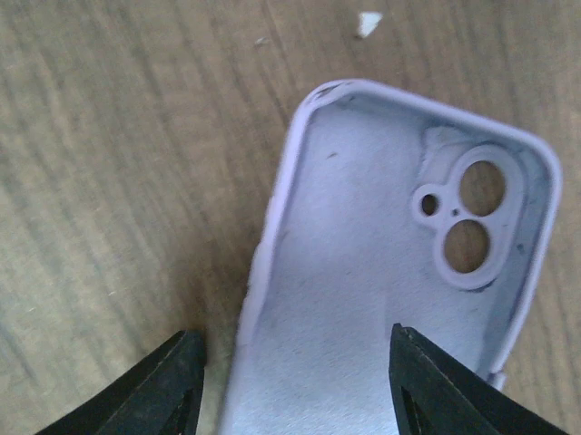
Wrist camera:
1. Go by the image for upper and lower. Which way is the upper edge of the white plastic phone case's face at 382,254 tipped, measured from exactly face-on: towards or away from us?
Towards.
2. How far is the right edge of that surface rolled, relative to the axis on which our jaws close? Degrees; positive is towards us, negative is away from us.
-10
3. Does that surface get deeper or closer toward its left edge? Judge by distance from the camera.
Closer.
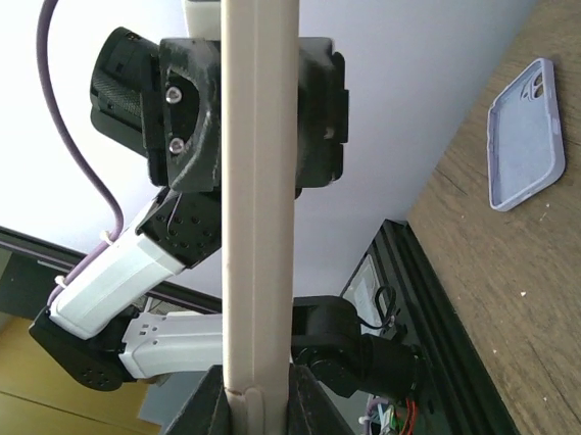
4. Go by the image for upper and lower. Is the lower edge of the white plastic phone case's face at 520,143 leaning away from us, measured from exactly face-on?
No.
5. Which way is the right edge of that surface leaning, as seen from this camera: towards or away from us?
Towards.
